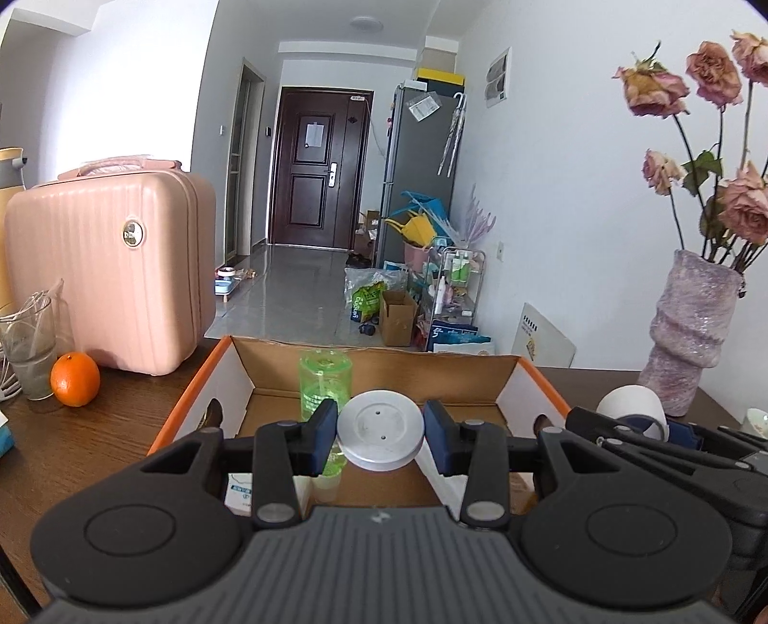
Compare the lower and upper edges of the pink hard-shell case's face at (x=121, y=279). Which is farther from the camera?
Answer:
Lower
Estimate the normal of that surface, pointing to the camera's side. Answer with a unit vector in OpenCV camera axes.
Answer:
(0.12, 0.39, -0.91)
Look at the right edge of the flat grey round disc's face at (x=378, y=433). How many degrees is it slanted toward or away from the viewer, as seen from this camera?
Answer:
2° toward
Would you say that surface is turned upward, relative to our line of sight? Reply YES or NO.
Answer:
YES
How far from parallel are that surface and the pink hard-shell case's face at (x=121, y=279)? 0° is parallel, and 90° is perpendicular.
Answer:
61°
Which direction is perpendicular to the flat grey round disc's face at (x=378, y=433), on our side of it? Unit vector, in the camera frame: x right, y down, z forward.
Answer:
(-0.02, -0.62, -0.79)
